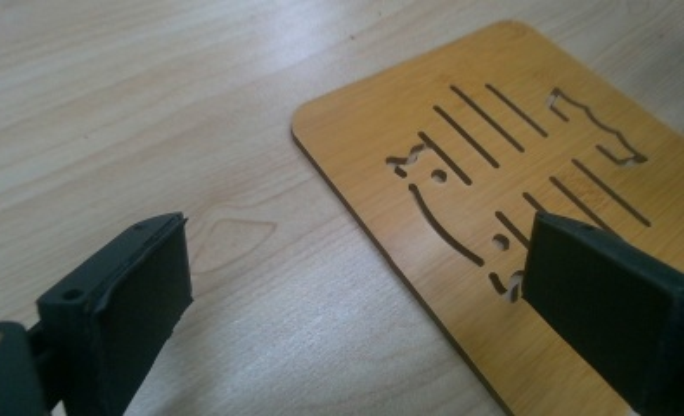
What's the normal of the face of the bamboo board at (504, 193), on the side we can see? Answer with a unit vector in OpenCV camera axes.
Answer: [0.13, -0.49, -0.86]
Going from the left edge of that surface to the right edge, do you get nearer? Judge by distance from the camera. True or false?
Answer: False.
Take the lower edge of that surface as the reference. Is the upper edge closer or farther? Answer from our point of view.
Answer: Farther.
